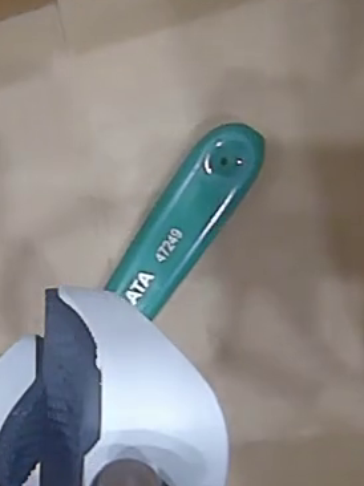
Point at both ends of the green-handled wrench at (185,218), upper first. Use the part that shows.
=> (245,123) and (129,306)
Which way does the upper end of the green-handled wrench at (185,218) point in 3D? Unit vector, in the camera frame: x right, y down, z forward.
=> (0.53, -0.83, -0.15)
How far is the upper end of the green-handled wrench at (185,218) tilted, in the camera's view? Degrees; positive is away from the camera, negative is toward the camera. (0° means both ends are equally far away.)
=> -7
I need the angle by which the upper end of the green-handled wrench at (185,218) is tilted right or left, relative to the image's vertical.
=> Right by 32°.
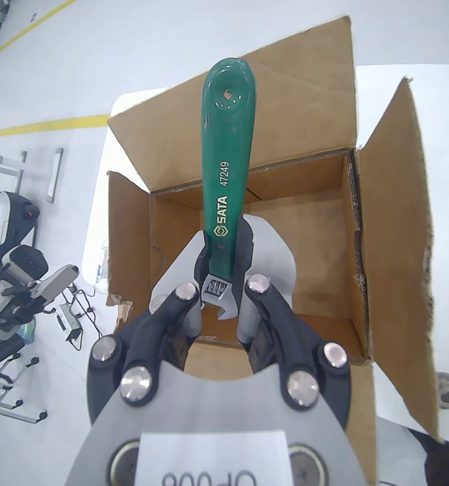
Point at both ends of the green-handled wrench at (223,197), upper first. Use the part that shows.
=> (228,58) and (218,318)
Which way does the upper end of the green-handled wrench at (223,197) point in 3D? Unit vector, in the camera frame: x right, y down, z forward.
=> (0.04, -0.86, -0.52)
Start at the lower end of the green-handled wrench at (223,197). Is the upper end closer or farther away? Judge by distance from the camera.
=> Closer.
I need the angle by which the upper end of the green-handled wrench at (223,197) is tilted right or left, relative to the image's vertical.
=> Right by 2°.
